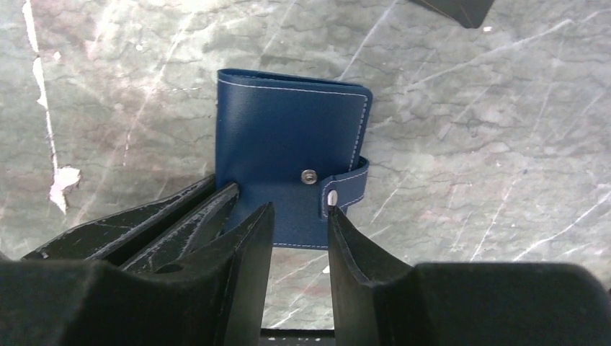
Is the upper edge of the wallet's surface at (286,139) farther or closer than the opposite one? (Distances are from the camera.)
Closer.

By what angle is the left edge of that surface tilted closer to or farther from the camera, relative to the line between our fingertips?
8 degrees closer to the camera.

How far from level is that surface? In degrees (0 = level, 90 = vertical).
2 degrees.

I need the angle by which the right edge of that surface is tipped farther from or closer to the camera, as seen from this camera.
4 degrees farther from the camera.

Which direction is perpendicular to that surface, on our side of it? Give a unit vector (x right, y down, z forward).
(0.11, 0.53, -0.84)

